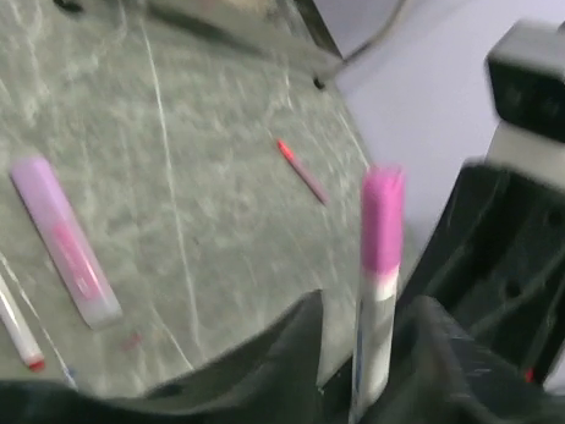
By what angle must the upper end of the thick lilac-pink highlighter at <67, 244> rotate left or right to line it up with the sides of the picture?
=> Turn it right by 27 degrees.
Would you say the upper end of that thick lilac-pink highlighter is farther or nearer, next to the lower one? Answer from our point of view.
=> Farther.
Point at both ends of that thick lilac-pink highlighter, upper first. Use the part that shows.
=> <23, 159> and <107, 322>
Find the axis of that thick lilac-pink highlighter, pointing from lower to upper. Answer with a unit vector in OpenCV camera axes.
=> [-0.42, -0.90, 0.10]
